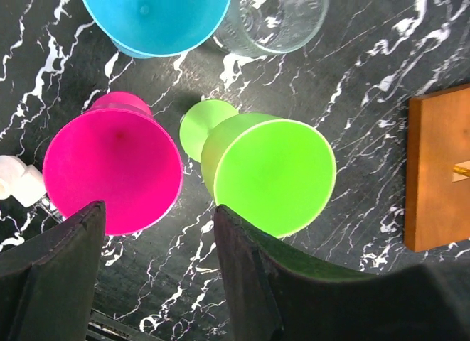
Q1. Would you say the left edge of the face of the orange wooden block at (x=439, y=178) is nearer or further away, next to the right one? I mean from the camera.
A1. nearer

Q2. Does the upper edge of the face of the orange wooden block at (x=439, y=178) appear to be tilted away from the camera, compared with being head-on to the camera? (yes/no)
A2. no

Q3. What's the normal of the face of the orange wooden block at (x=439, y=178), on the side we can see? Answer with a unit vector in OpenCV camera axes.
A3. x=0.31, y=0.31, z=-0.90

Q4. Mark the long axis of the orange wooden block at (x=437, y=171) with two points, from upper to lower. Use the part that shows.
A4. (x=437, y=89) and (x=437, y=254)

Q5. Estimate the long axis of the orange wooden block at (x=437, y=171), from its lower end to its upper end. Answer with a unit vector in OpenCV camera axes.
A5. x=-0.21, y=-0.90, z=-0.38

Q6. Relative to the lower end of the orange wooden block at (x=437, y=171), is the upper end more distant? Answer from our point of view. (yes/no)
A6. no

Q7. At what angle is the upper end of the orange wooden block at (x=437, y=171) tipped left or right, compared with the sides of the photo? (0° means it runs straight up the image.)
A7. 0 degrees

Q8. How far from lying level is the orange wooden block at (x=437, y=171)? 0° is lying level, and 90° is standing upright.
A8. 0 degrees

